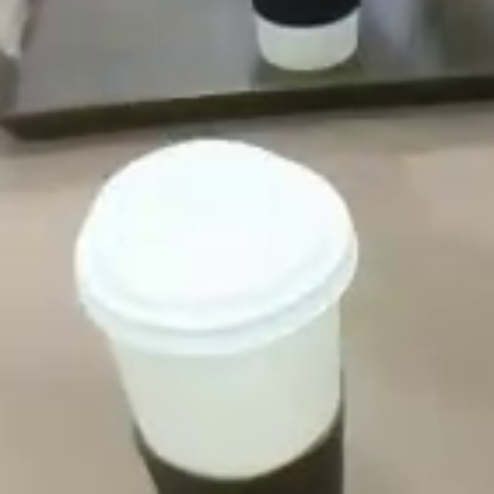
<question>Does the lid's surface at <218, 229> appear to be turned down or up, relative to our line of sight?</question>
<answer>up</answer>
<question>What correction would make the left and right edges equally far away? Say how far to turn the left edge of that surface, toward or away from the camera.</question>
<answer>turn it toward the camera by 6 deg</answer>
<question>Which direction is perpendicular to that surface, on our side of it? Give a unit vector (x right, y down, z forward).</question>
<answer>[-0.05, -0.76, -0.64]</answer>
